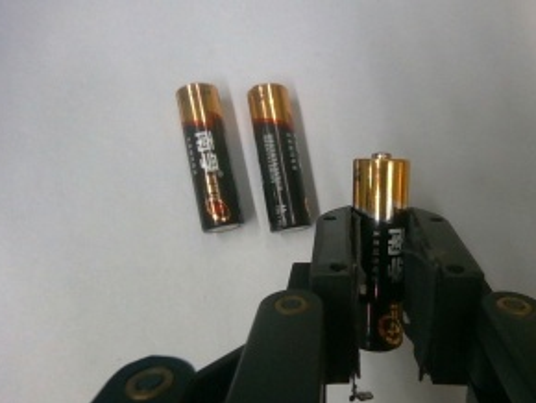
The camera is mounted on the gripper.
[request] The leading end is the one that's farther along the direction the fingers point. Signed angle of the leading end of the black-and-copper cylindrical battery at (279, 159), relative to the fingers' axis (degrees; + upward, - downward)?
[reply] 70
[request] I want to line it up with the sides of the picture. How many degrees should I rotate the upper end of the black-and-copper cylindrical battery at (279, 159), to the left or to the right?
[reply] Turn it to the right by 8°
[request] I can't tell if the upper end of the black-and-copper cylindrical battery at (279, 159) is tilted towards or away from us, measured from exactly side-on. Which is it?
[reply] Away from us
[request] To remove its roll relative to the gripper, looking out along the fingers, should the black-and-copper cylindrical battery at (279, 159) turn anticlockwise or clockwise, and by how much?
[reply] Turn it clockwise by 10°
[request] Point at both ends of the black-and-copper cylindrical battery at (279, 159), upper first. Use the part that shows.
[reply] (268, 84) and (290, 229)
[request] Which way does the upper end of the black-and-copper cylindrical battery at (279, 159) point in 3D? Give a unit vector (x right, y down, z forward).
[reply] x=-0.14, y=-0.98, z=0.11
